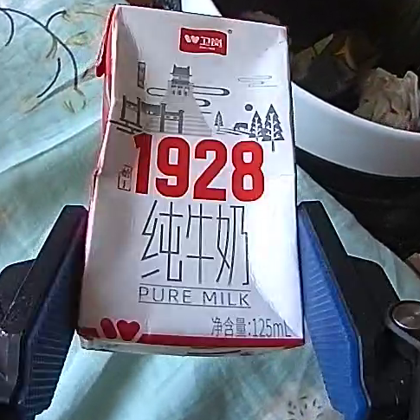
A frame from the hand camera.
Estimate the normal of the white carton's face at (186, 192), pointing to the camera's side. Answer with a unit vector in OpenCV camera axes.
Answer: x=0.18, y=-0.33, z=-0.93
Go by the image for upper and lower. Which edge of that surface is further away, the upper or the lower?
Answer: The upper edge
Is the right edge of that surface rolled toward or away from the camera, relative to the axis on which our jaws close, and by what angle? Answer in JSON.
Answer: {"direction": "away", "degrees": 7}
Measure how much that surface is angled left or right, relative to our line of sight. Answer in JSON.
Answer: {"direction": "right", "degrees": 9}
